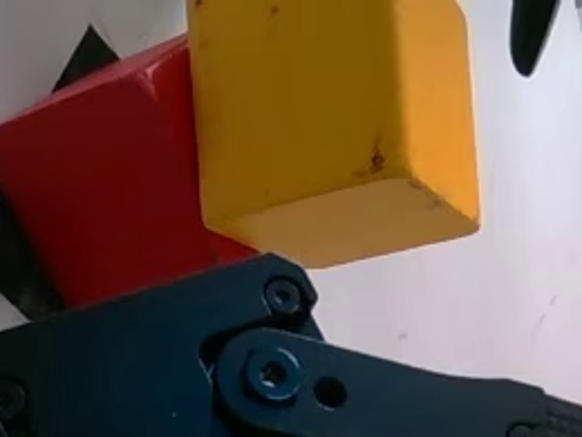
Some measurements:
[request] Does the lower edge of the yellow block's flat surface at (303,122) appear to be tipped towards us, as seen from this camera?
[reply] yes
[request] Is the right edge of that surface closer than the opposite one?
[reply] yes
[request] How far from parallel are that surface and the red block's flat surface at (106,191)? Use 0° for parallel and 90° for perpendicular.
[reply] 36 deg
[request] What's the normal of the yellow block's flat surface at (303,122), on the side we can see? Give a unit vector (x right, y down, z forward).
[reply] [-0.44, -0.26, -0.86]
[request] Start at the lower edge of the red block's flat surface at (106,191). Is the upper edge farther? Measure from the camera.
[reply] no
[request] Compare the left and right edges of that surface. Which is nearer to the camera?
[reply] the right edge
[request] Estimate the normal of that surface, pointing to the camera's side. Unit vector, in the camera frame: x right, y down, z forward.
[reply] [-0.38, 0.34, -0.86]
